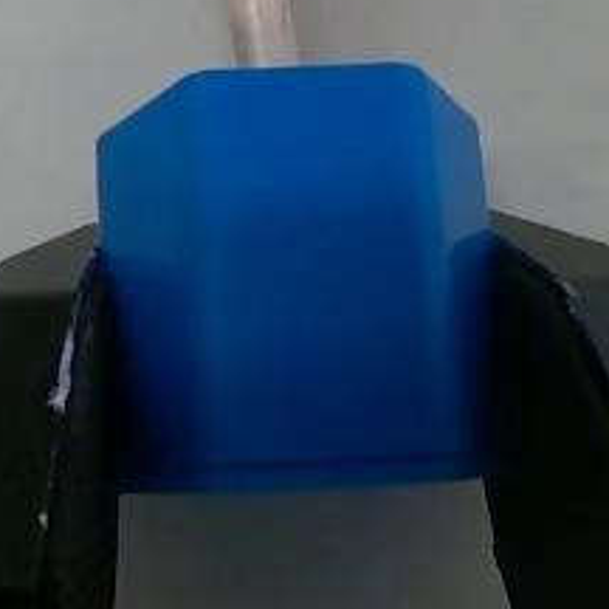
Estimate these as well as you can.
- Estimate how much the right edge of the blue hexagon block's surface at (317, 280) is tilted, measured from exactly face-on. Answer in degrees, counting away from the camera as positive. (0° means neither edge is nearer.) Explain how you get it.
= Normal (right, down, forward): x=0.06, y=-0.14, z=-0.99
Result: 4
